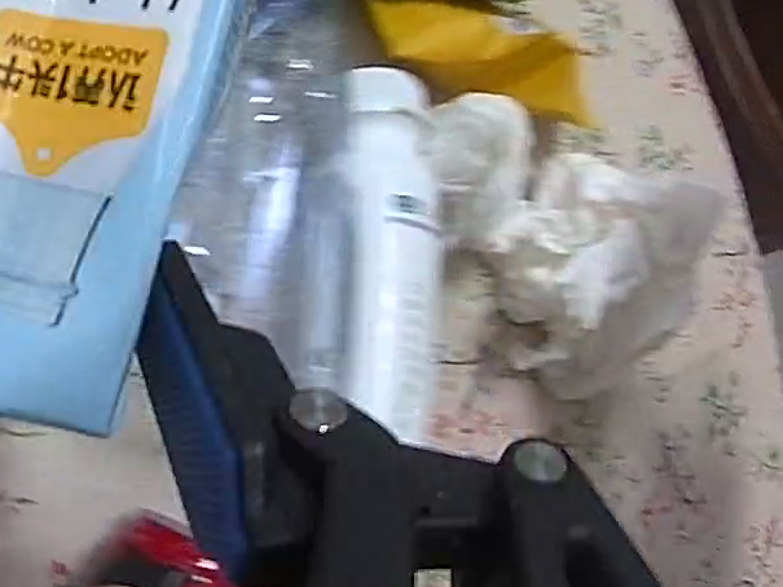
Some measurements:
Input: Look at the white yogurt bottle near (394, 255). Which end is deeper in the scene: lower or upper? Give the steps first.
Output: Ends: lower (386, 445); upper (385, 64)
Axis, upper to lower (right, down, forward): (0.02, 0.96, -0.28)
Result: upper
